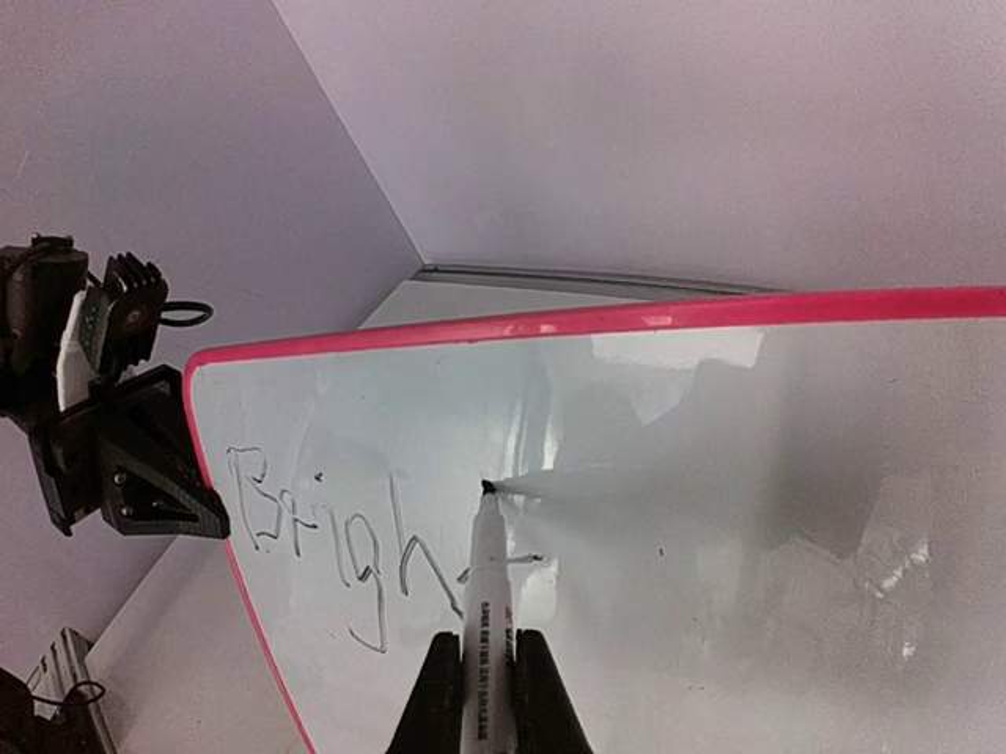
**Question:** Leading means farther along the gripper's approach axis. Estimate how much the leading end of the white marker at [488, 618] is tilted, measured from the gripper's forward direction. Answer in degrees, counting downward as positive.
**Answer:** 13

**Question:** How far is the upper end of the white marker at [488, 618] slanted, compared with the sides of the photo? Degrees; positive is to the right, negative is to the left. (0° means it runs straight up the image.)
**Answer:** 1

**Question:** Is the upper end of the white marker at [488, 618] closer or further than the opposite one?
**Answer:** Further.

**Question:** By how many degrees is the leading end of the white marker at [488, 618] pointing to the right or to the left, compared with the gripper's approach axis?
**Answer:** To the right by 1 degree.

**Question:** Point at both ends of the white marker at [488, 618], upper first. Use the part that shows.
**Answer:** [491, 483] and [486, 753]

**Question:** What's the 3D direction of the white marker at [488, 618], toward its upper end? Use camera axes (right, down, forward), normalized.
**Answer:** (-0.01, -0.22, 0.98)

